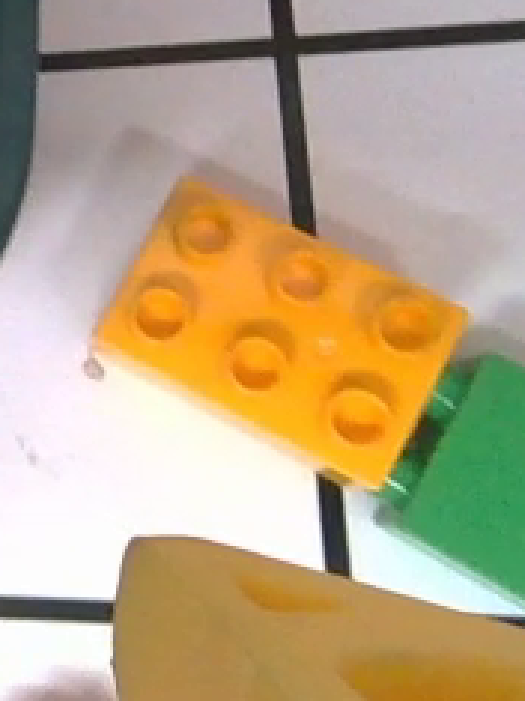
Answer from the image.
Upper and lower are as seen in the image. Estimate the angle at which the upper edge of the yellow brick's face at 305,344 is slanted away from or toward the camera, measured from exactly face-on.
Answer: away by 6°
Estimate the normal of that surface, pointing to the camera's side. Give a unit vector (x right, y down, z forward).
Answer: [0.12, -0.09, -0.99]
